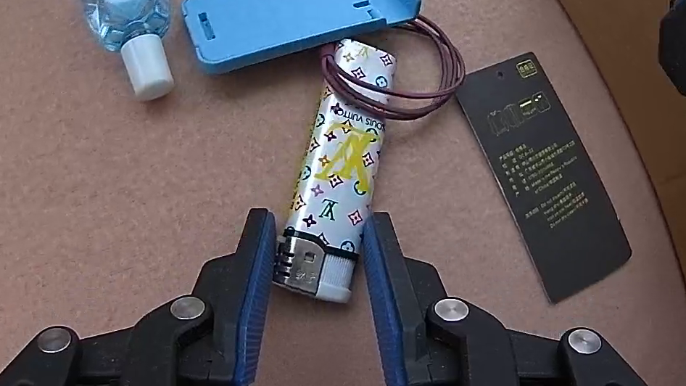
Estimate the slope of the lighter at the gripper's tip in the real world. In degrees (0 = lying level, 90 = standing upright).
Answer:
0°
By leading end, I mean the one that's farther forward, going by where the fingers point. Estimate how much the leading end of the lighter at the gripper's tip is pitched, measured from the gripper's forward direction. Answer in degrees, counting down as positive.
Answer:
-50
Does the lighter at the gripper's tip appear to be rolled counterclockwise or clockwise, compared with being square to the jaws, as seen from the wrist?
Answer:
Clockwise
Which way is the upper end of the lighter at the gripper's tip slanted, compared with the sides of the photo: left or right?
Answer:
Right
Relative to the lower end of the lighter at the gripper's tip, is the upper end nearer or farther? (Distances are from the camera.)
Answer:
Farther
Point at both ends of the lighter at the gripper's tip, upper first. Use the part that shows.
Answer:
(x=352, y=92) and (x=307, y=298)
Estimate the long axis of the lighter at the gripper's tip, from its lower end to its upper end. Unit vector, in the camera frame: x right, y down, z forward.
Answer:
[0.20, -0.95, 0.25]
